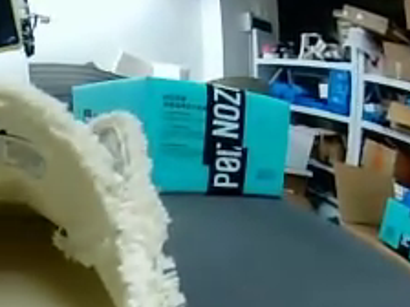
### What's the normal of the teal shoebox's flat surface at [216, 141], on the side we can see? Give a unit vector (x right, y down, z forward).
[0.53, 0.15, -0.84]

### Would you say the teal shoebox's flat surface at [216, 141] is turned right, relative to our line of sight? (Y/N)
Y

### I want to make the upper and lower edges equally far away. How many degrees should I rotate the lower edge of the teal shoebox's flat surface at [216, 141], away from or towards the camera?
Turn it towards the camera by 8 degrees.

